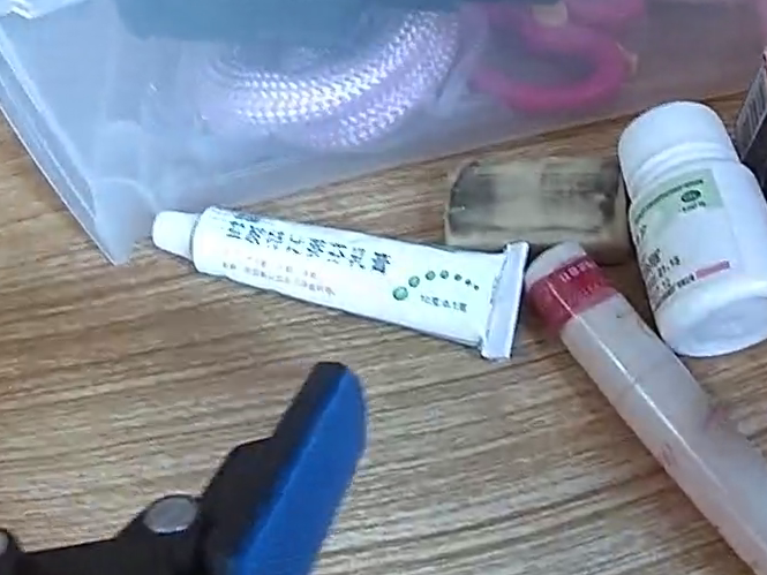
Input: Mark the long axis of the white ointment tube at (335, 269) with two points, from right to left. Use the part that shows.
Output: (519, 311) and (154, 221)
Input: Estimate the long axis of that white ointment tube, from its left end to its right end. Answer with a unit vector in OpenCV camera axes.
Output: (0.96, 0.22, -0.20)
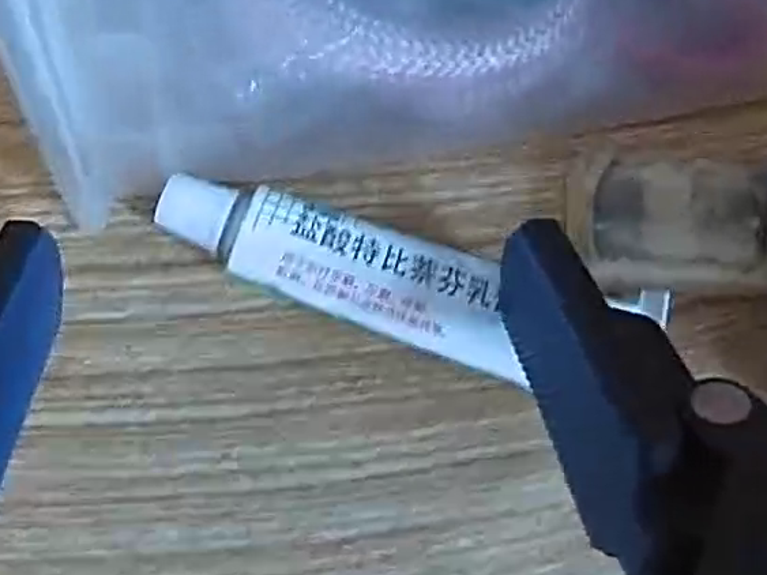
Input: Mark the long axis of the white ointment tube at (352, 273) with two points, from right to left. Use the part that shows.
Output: (545, 346) and (162, 191)
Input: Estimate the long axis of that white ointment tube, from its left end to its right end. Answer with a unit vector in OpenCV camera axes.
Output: (0.92, 0.38, 0.08)
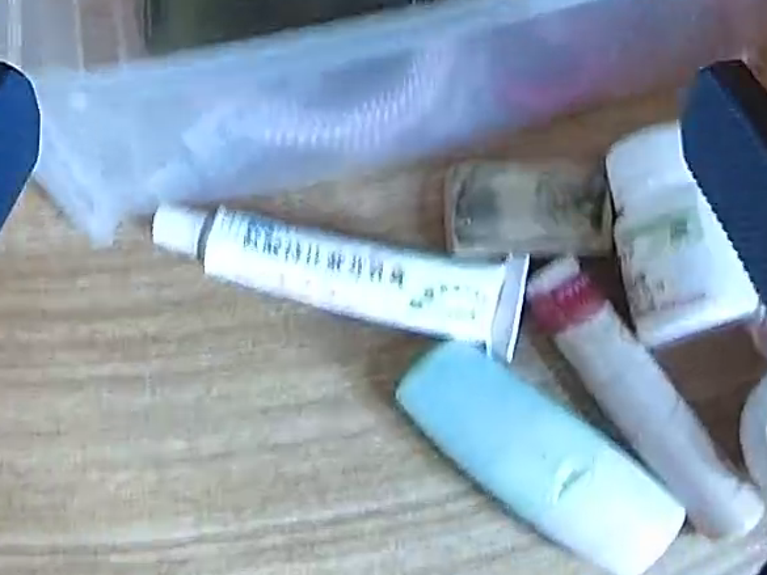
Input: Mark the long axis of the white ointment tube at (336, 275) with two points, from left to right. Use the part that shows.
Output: (154, 217) and (522, 317)
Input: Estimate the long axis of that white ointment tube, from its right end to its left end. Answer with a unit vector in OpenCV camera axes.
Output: (-0.96, -0.26, -0.08)
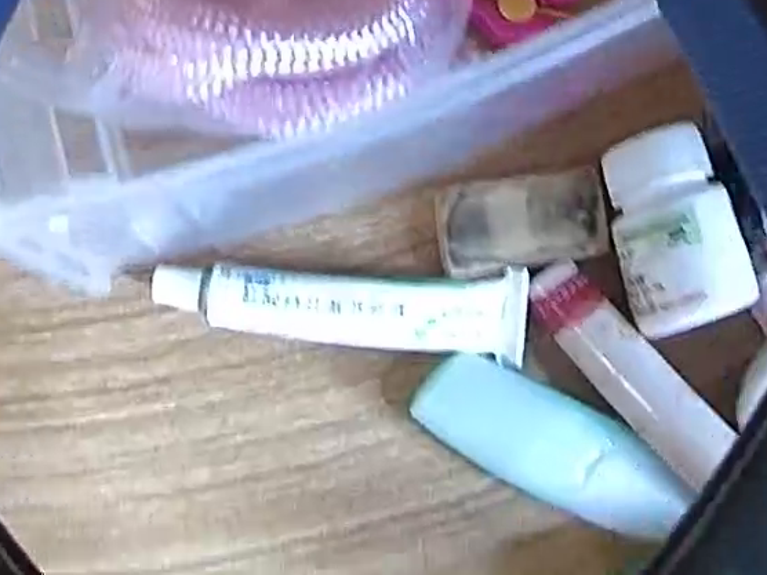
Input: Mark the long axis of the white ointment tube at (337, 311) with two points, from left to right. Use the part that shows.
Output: (150, 283) and (527, 319)
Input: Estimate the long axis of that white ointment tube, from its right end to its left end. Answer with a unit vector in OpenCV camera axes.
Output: (-0.99, -0.09, -0.07)
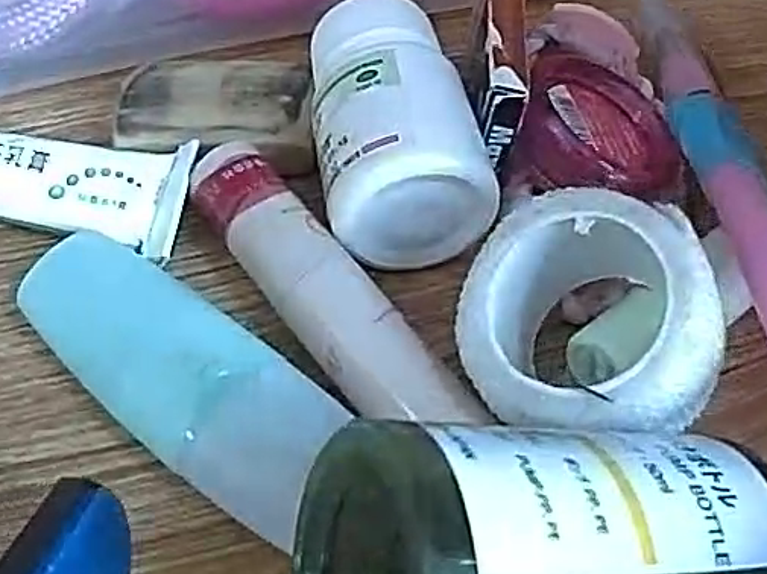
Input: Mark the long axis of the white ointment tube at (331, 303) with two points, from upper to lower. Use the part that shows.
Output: (206, 155) and (459, 447)
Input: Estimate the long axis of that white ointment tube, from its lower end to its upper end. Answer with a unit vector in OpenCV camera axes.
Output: (-0.62, -0.68, 0.41)
